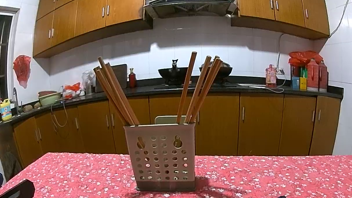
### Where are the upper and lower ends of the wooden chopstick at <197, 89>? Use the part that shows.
<209, 56> and <185, 123>

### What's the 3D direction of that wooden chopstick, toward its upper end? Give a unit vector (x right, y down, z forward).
x=0.24, y=-0.87, z=-0.42

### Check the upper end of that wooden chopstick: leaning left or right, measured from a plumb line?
right

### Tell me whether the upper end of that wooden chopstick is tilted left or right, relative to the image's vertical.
right

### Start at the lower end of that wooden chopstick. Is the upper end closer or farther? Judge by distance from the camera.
closer

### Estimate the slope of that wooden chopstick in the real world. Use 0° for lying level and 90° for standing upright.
65°

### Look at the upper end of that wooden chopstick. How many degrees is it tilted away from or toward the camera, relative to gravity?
18° toward

